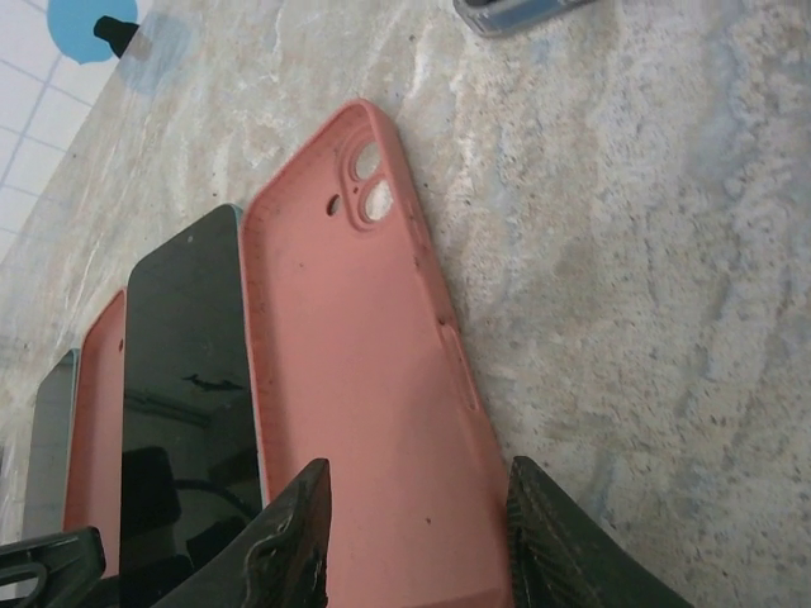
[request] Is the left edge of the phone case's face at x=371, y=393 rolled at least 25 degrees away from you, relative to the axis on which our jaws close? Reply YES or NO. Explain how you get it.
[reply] Normal (right, down, forward): x=-0.64, y=-0.23, z=-0.73
Line between the fingertips: x=1.00, y=-0.01, z=-0.03
Result: YES
